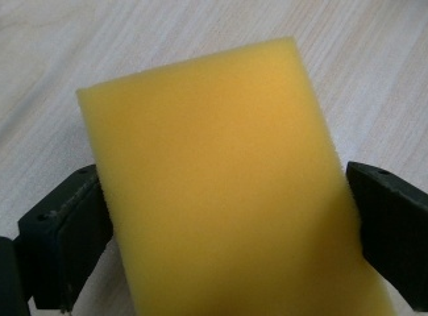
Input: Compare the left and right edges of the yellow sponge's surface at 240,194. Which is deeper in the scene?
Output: Right.
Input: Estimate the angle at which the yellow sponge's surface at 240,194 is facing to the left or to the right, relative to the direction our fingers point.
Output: 6 degrees right.
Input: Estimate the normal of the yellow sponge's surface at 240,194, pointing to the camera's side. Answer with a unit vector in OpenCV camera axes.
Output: [0.14, -0.10, -0.99]
